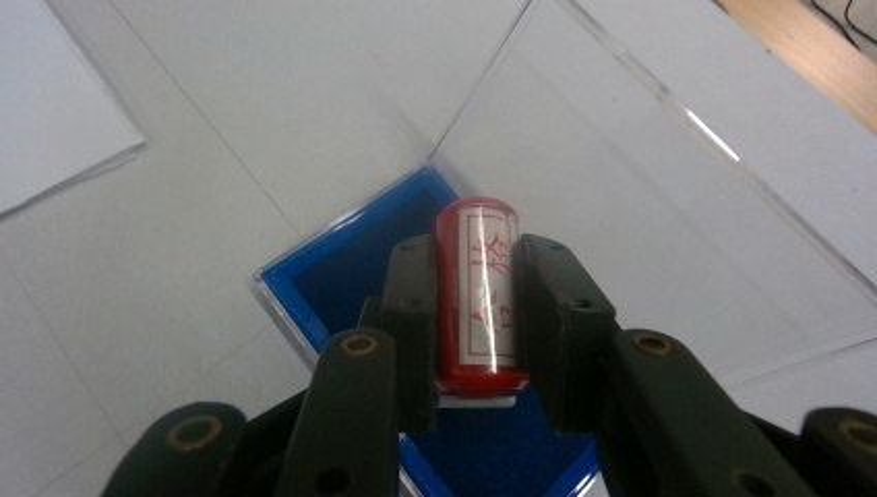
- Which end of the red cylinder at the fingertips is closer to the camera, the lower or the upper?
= lower
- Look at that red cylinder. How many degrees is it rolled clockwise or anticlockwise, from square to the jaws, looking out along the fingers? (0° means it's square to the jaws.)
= clockwise by 4 degrees
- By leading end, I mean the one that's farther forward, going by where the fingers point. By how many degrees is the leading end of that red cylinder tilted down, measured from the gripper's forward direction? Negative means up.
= -51
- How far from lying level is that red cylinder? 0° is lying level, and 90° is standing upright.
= 1 degree
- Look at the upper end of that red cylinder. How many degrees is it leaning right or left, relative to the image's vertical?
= right by 1 degree
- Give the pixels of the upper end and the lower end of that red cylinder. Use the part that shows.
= [479, 197] and [474, 399]
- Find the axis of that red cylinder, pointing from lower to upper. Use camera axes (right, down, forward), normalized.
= x=0.05, y=-0.93, z=0.36
